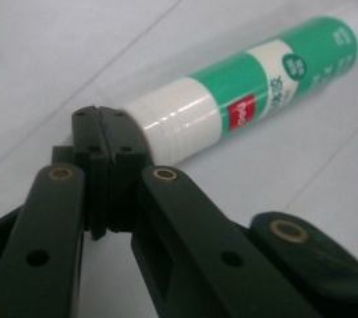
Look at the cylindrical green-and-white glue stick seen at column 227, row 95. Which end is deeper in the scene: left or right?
Right.
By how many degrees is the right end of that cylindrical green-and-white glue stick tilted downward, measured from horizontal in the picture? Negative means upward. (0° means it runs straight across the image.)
-27
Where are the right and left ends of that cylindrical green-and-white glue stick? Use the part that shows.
column 353, row 31 and column 139, row 140
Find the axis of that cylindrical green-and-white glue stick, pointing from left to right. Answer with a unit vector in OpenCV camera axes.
(0.81, -0.45, 0.39)
